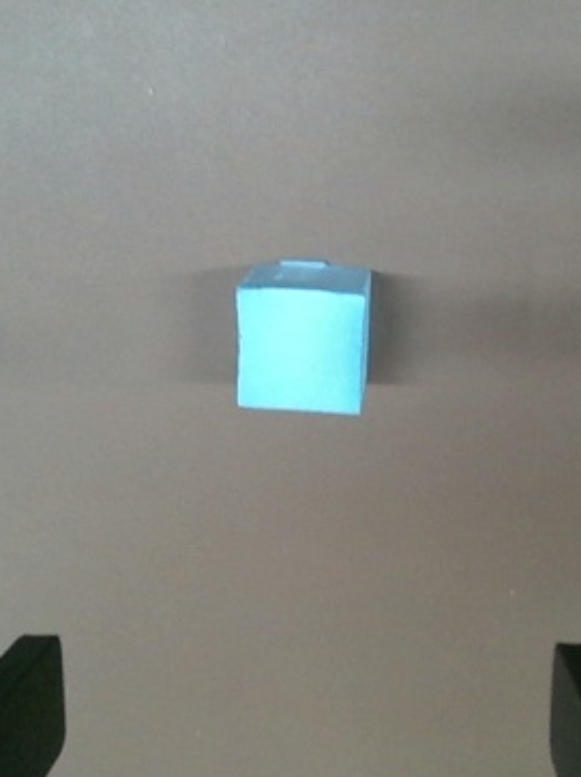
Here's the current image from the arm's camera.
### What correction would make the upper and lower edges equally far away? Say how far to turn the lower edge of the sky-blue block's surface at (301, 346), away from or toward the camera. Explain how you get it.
Normal (right, down, forward): (-0.16, 0.31, -0.94)
Result: turn it toward the camera by 15 deg

